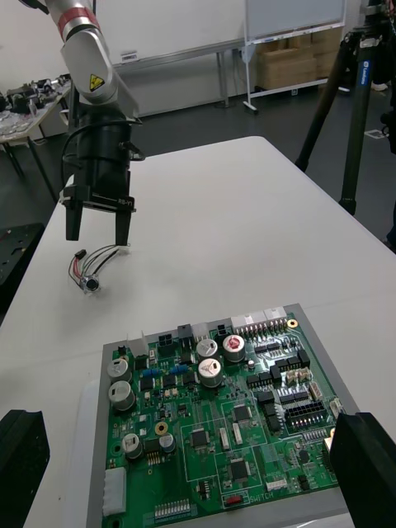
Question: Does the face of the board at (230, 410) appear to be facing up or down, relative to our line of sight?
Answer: Up.

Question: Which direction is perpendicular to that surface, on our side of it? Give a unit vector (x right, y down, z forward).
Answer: x=-0.17, y=-0.76, z=-0.62

